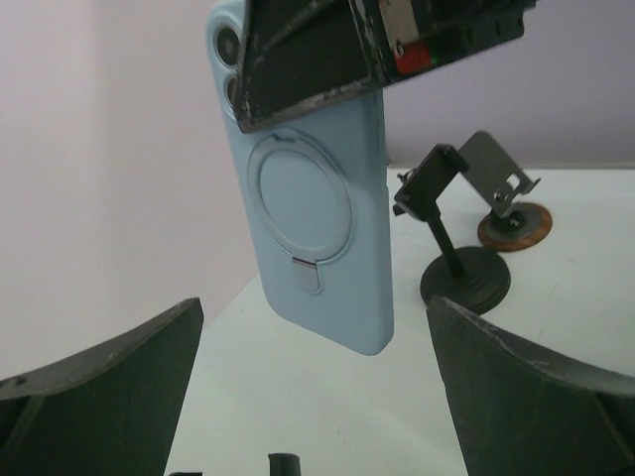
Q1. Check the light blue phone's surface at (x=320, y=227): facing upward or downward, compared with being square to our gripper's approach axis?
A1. Up.

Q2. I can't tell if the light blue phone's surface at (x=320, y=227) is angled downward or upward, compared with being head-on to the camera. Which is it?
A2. Down.

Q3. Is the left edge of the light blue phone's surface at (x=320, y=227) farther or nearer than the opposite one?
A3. Farther.

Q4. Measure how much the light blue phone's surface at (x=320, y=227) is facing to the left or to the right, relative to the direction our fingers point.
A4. 40 deg left.

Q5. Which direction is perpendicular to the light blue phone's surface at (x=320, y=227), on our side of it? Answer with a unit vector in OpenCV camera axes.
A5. x=-0.63, y=0.43, z=-0.65

